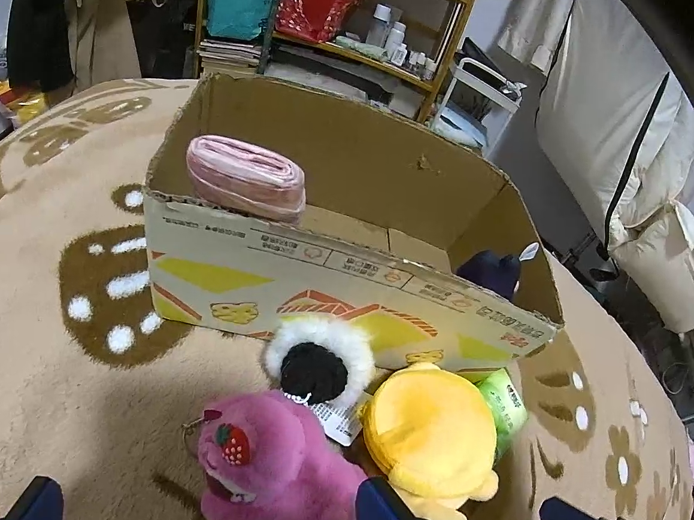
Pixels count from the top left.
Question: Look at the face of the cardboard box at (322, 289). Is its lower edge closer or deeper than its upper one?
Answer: deeper

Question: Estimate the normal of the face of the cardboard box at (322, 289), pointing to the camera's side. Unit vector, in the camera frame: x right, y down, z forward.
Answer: [0.00, 0.77, -0.64]

